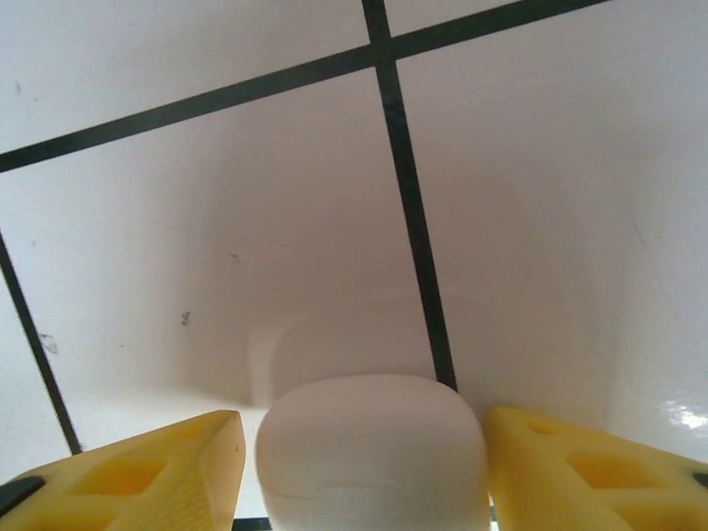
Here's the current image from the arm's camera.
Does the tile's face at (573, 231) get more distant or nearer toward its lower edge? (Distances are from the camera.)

more distant

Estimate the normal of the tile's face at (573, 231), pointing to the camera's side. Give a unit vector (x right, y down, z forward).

[-0.18, 0.21, -0.96]

